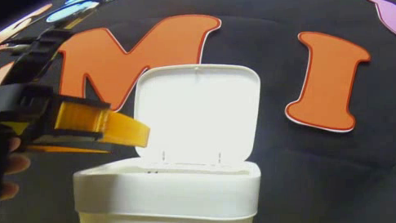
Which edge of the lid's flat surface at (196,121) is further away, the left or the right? left
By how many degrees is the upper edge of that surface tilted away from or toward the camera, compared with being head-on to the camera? 5 degrees away
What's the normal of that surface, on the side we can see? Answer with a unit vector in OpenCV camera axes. (-0.23, -0.12, -0.97)
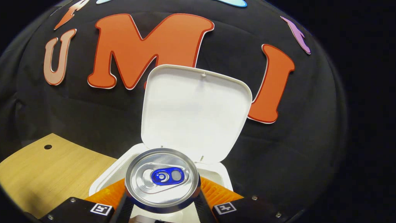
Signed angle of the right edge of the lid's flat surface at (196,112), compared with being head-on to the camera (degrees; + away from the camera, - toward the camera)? -2
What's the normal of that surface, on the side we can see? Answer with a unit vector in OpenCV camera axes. (-0.03, 0.20, -0.98)
